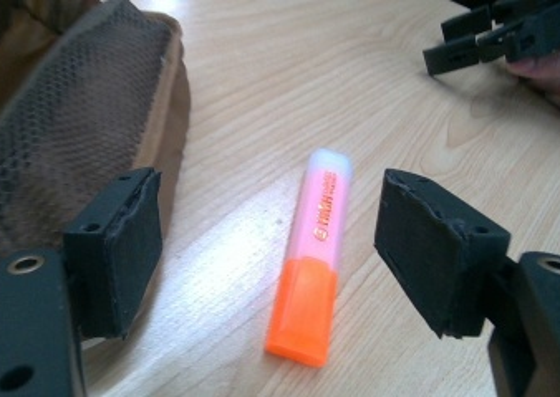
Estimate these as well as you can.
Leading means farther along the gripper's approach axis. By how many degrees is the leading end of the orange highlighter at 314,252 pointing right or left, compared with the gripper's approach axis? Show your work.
Ends: upper 331,150; lower 296,361
Axis, lower to upper (right, down, forward): x=0.20, y=-0.72, z=0.66
Fingers: x=-0.09, y=-0.30, z=0.95
Result: 17 degrees right
